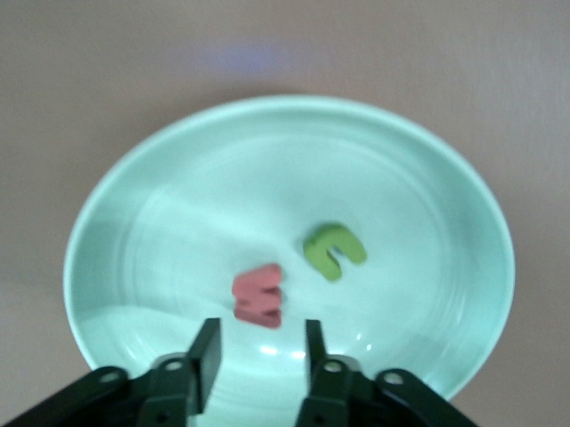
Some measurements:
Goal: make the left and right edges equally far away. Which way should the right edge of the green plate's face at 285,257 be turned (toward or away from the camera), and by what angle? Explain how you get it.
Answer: Normal (right, down, forward): x=0.02, y=0.43, z=-0.90
Result: turn it 1 degree toward the camera
